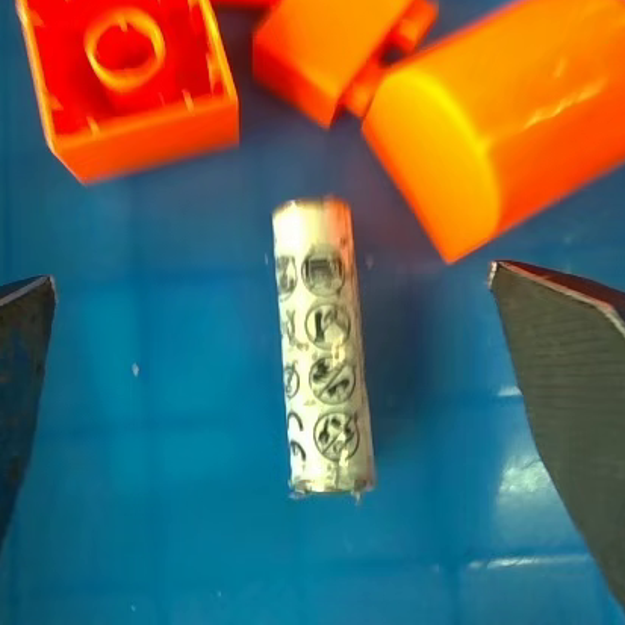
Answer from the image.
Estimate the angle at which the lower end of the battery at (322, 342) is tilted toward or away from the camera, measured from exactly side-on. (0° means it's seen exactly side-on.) 0°
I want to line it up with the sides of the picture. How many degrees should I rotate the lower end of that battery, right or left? Turn it 5° left
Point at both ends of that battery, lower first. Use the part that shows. (334, 494) and (310, 198)
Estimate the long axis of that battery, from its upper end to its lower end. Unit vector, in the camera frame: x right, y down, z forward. (0.07, 1.00, -0.05)
